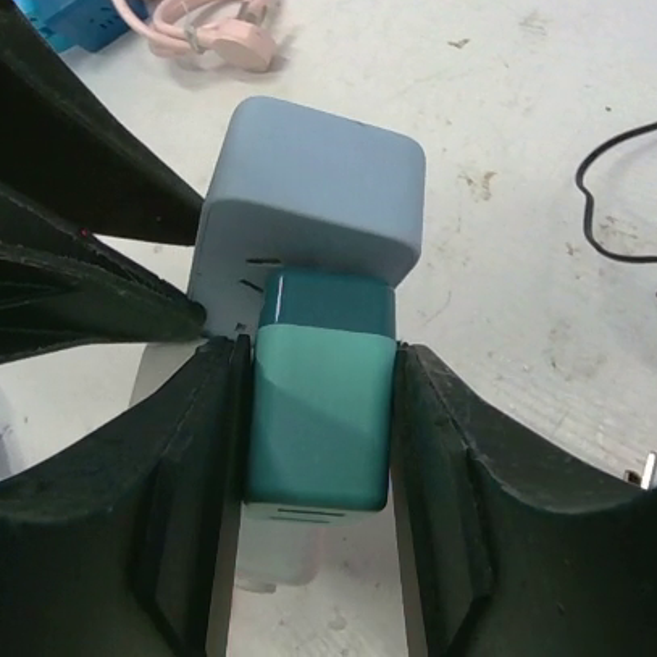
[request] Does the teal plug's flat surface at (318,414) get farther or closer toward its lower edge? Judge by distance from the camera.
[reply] Closer.
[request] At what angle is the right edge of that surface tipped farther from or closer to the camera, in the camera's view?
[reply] 7° farther from the camera.
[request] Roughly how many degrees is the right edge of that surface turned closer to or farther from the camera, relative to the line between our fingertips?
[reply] 8° farther from the camera.
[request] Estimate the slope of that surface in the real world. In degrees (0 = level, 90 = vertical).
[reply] 38°.
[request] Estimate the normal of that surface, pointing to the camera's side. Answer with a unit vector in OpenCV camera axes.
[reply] x=0.14, y=-0.31, z=-0.94
